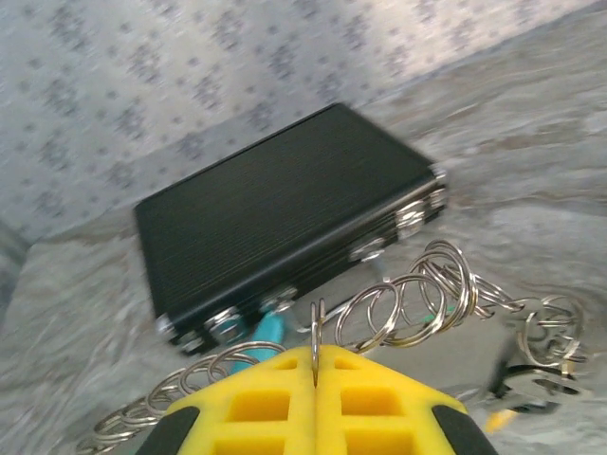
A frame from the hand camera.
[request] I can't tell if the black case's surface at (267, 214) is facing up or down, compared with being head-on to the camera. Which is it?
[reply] up
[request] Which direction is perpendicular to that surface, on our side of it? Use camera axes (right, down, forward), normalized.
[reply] x=-0.26, y=-0.66, z=-0.70
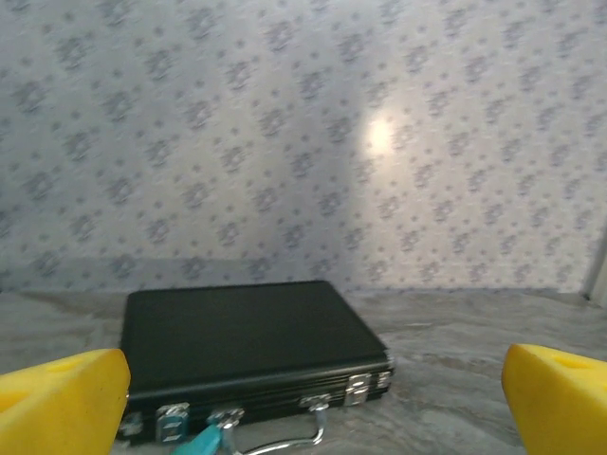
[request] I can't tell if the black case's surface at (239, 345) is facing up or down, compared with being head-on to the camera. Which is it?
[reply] up
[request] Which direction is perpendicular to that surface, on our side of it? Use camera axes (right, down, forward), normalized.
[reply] x=0.11, y=-0.94, z=-0.32
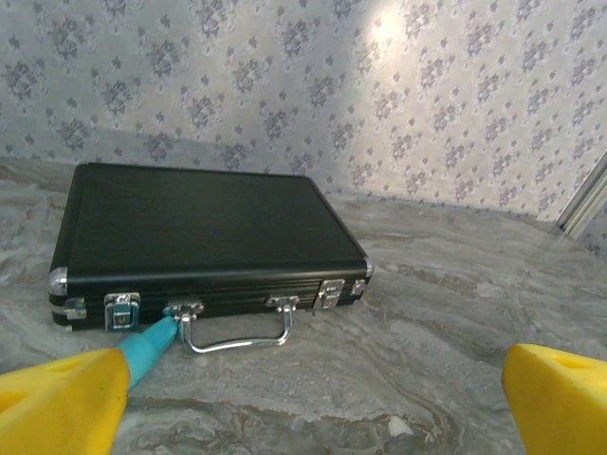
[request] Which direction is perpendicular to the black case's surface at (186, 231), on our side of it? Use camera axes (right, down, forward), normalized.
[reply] x=0.24, y=-0.81, z=-0.54
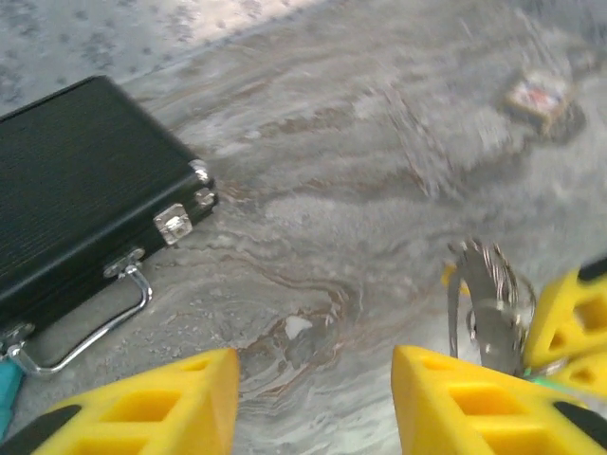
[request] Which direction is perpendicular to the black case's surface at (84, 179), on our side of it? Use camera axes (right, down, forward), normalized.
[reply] x=-0.03, y=-0.55, z=-0.83
